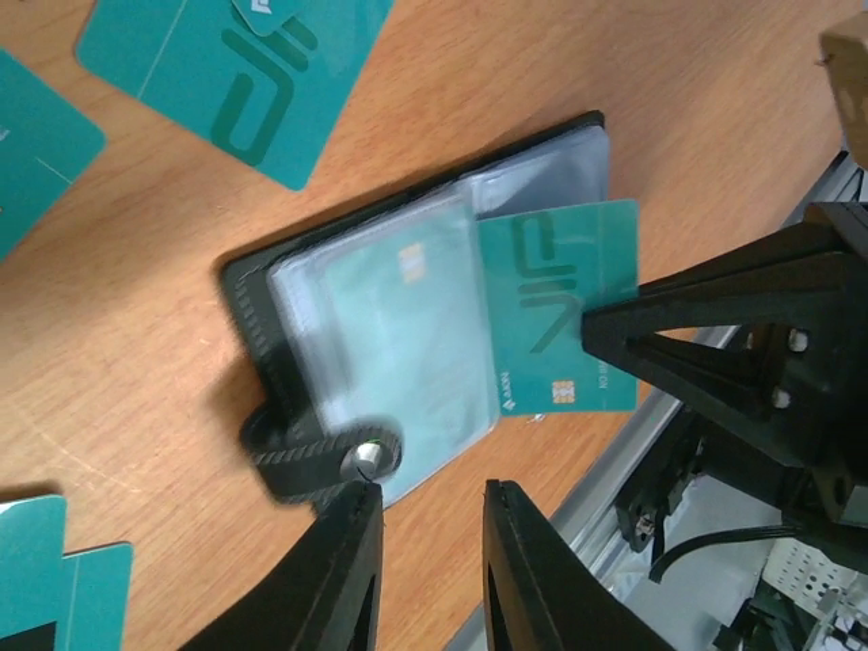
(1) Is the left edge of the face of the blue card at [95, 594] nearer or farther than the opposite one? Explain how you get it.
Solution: Normal (right, down, forward): x=0.67, y=0.30, z=-0.68
Result: nearer
